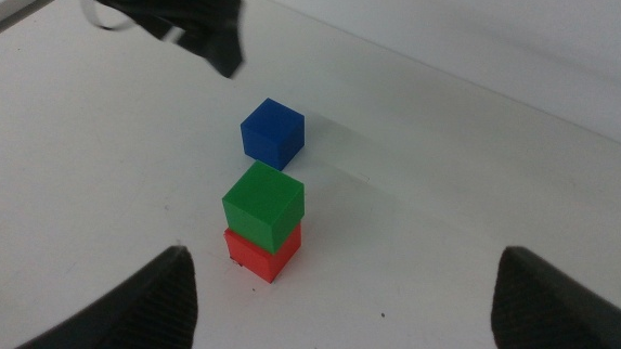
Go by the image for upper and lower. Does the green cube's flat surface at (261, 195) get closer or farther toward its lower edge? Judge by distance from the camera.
closer
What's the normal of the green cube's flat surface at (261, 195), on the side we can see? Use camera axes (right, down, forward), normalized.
(0.03, -0.57, -0.82)
